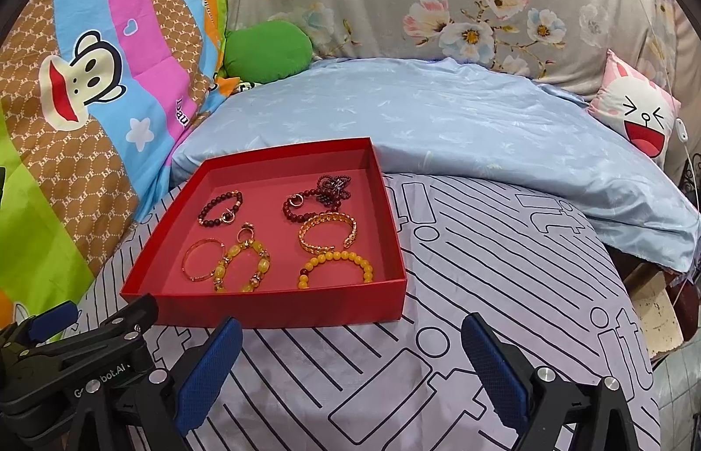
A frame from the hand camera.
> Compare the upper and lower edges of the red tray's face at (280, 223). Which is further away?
The upper edge.
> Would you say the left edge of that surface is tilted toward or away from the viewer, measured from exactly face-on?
Away from the viewer.
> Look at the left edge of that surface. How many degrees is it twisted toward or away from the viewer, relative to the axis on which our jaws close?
Away from the viewer by 4°.
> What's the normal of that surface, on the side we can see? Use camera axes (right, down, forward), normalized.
[-0.07, -0.76, -0.65]
